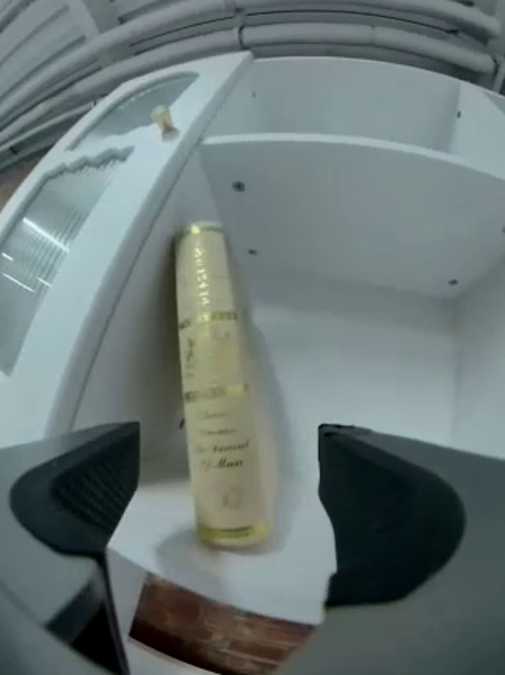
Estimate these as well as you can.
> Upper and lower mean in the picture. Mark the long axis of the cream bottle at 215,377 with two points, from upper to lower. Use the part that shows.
198,223 and 237,546
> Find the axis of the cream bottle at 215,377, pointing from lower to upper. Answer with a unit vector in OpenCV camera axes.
(-0.17, -0.95, 0.28)
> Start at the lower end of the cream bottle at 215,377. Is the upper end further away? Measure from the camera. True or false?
true
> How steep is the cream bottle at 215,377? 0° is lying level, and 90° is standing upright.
68 degrees
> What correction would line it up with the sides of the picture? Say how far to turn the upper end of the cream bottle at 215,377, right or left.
turn it 7 degrees right
